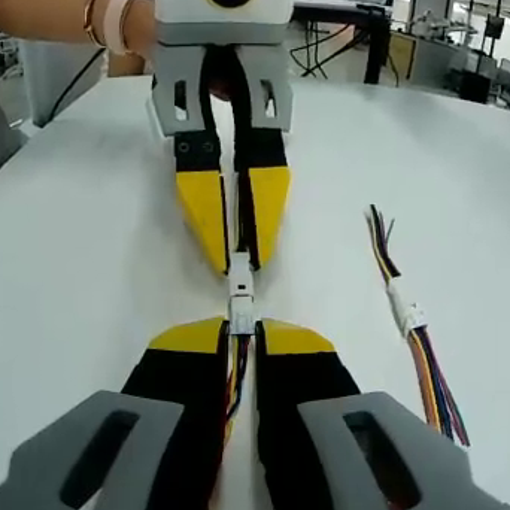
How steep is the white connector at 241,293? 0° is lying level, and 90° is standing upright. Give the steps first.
Ends: upper 239,252; lower 242,335
Axis, lower to upper (right, down, forward): x=-0.07, y=-0.70, z=0.71
Up: x=0.08, y=-0.70, z=-0.71
Result: 1°.
